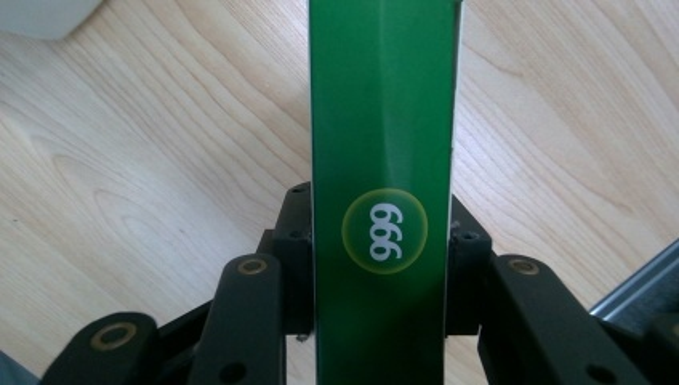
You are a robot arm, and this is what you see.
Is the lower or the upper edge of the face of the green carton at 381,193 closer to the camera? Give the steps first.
Normal (right, down, forward): (-0.05, 0.16, -0.99)
Result: Upper
